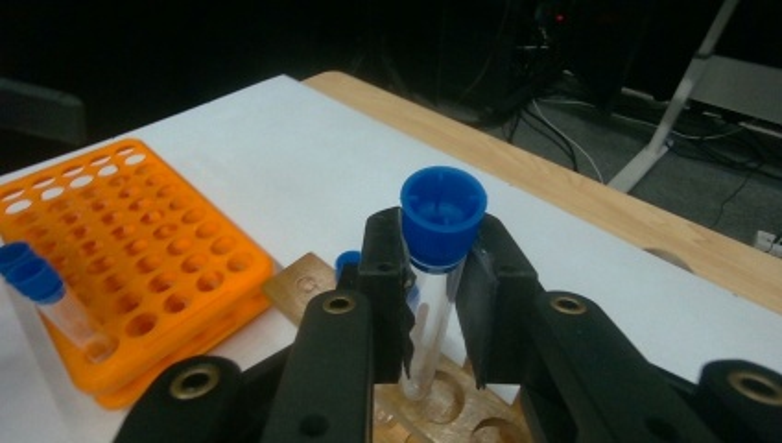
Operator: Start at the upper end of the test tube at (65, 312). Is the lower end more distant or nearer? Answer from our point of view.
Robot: More distant.
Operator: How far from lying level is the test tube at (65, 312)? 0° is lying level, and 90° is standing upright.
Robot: 82°.
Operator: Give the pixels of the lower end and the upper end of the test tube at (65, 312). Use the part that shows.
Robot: (106, 356) and (21, 264)
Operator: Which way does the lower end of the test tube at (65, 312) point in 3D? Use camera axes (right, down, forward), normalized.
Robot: [-0.12, 0.68, 0.72]
